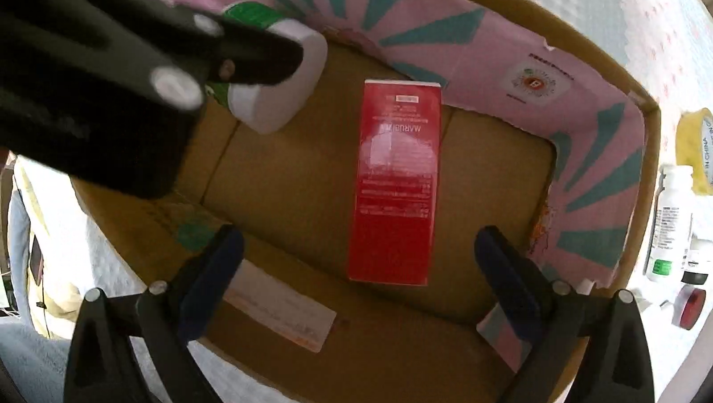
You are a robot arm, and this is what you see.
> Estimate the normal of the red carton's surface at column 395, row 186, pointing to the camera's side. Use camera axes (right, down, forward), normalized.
x=-0.14, y=0.04, z=-0.99
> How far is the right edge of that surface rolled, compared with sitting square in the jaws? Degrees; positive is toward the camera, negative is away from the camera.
8
